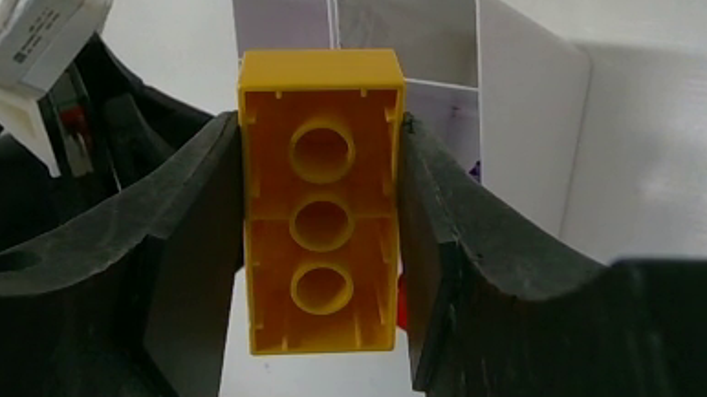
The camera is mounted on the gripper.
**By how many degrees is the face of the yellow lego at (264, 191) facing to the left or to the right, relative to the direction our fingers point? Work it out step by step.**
Normal (right, down, forward): x=0.07, y=0.51, z=-0.85
Fingers: x=0.00, y=-0.89, z=0.46
Result: To the right by 5°

